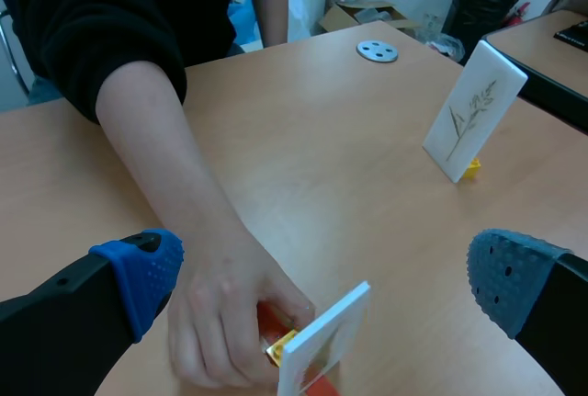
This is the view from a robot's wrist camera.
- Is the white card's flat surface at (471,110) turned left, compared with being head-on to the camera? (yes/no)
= yes
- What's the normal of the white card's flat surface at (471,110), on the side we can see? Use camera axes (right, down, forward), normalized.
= (-0.93, 0.12, -0.35)
